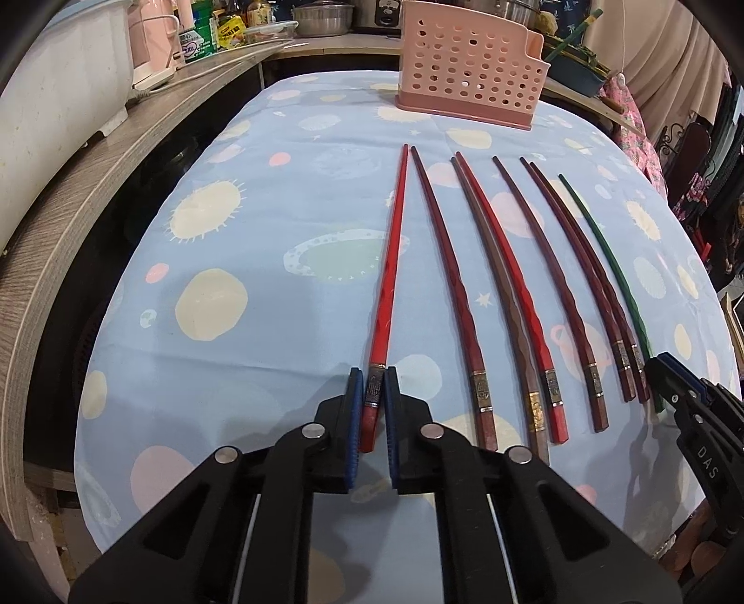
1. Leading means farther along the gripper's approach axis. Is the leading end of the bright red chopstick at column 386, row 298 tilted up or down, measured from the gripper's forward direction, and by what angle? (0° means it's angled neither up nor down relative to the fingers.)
Up by 44 degrees
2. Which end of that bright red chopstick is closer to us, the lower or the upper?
Lower
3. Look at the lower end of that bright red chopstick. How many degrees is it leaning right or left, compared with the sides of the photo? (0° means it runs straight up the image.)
Left by 8 degrees
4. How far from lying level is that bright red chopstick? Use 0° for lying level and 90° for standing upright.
0 degrees
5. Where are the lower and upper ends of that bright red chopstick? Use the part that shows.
column 363, row 452 and column 405, row 144
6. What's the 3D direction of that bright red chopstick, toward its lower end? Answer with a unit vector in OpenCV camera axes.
x=-0.14, y=0.85, z=-0.50
